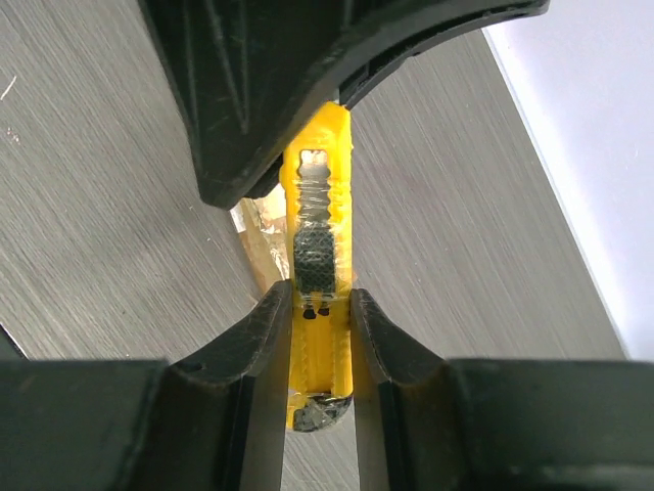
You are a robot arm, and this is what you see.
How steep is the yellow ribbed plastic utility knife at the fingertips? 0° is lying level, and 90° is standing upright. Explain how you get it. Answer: Ends: upper column 317, row 102; lower column 319, row 431
Axis, lower to upper (right, down, forward): (-0.01, -1.00, -0.08)
Up: (0.47, -0.08, -0.88)
Result: 8 deg.
